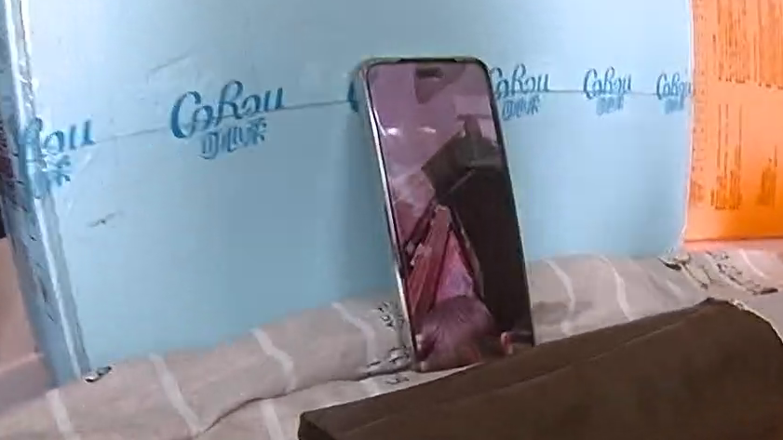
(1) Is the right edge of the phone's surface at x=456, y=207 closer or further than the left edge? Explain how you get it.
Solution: Normal (right, down, forward): x=0.48, y=-0.11, z=-0.87
Result: further
